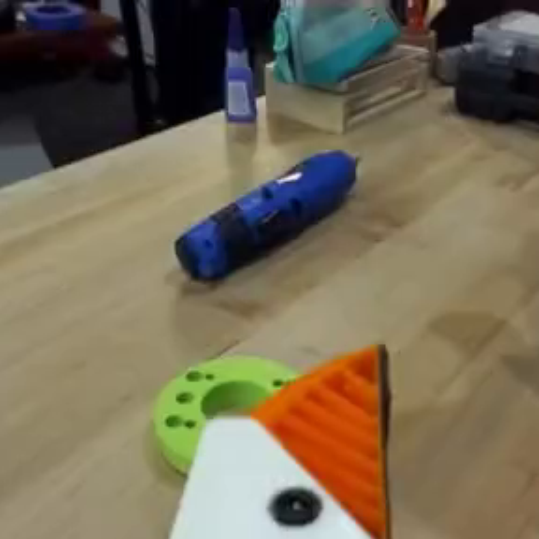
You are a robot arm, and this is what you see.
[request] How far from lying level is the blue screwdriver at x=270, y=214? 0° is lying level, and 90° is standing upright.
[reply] 3 degrees
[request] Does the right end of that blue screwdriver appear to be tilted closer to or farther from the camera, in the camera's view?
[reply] Farther
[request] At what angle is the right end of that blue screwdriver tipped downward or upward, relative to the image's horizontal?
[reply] Up by 32 degrees
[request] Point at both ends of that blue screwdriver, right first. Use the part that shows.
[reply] x=356, y=161 and x=183, y=268
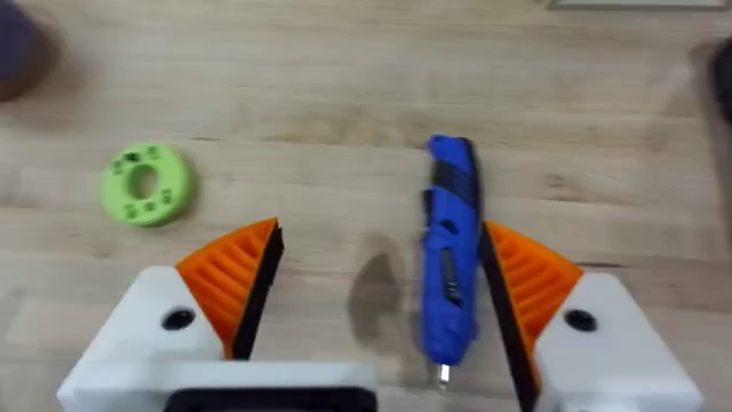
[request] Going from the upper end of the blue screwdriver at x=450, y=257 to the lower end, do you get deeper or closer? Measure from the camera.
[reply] Closer
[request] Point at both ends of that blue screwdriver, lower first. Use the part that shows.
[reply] x=445, y=388 and x=456, y=135
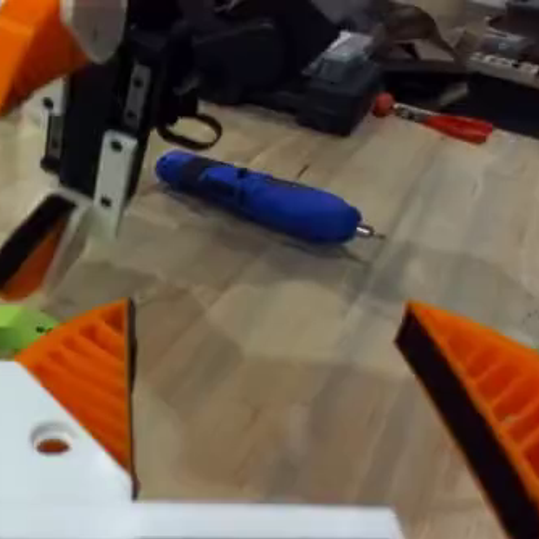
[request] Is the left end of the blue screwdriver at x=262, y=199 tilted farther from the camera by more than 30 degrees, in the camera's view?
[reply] No
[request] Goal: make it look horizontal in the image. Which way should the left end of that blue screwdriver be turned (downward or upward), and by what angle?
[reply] Turn it down by 18 degrees
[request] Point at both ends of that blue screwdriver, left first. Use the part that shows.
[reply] x=157, y=164 and x=374, y=235
